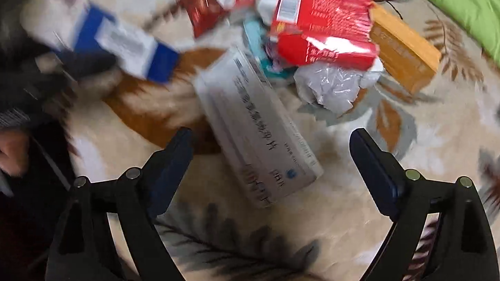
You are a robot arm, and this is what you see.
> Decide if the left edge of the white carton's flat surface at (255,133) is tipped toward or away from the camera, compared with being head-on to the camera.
away
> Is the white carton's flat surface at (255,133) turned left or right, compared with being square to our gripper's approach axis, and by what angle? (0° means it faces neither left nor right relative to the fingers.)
28° left
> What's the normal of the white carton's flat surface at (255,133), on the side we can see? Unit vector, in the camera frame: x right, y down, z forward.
x=-0.50, y=0.03, z=-0.86
